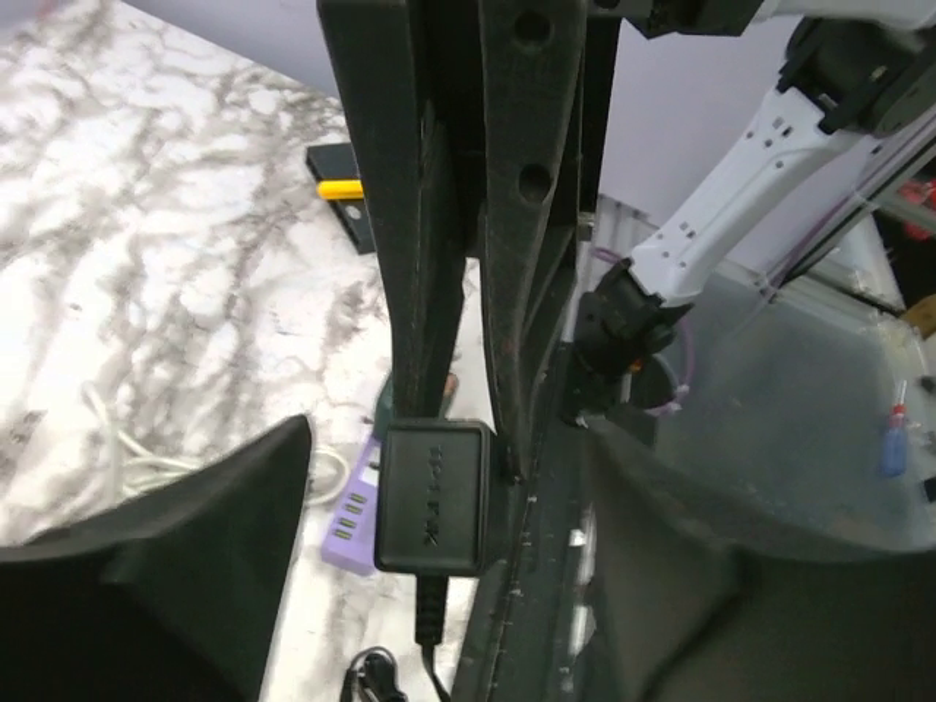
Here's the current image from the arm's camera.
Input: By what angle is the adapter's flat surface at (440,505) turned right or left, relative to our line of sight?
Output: left by 9 degrees
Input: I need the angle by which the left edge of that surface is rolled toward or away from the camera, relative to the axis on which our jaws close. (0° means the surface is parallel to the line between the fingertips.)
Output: away by 6 degrees
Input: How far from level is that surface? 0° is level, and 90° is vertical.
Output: 31 degrees
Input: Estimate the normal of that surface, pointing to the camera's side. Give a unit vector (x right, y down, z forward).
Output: x=-0.11, y=-0.27, z=-0.96
